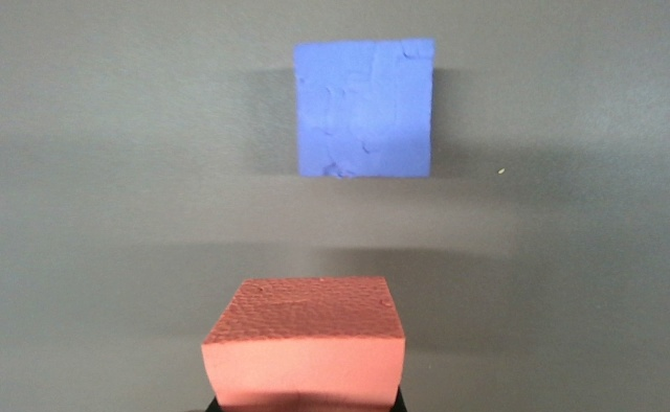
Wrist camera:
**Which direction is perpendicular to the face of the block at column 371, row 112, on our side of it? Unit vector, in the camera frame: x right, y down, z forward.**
[-0.08, 0.14, -0.99]

